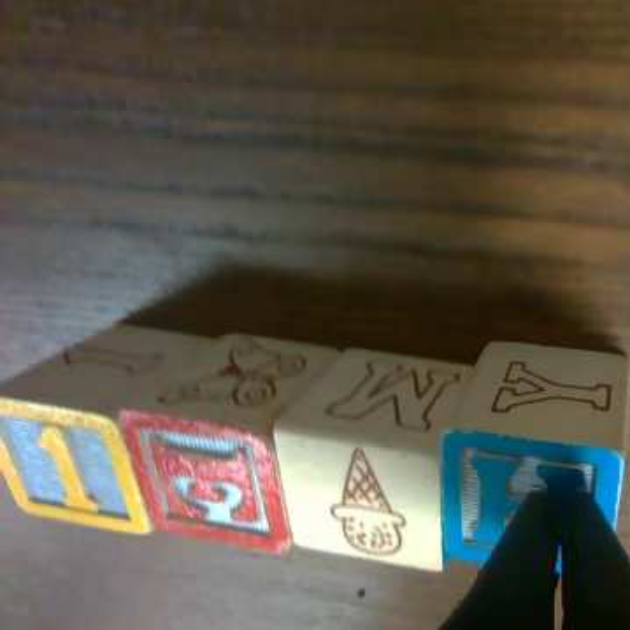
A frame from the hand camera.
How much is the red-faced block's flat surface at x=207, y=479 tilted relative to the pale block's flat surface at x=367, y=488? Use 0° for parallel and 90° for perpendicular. 2 degrees.
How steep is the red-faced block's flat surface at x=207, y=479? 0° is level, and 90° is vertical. 2 degrees.
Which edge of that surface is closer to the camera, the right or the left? Right.
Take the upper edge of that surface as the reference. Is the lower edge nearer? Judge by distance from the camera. No.
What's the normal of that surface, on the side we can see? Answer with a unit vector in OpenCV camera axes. [-0.47, 0.38, -0.79]
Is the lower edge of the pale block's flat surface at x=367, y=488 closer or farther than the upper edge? Farther.
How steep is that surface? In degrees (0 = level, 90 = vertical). 4 degrees.
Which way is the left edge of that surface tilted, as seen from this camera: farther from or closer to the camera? Farther.
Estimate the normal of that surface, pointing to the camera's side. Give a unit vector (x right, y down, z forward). [-0.49, 0.35, -0.80]
